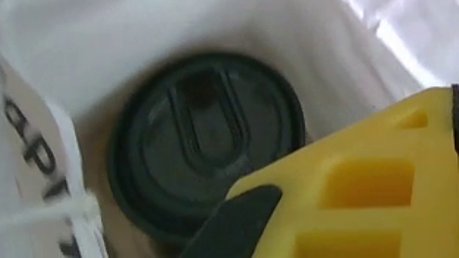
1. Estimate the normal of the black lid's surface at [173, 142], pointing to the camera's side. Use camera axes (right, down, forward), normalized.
[0.10, -0.19, -0.98]
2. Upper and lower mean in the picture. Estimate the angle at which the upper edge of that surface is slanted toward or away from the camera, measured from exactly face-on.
10° away
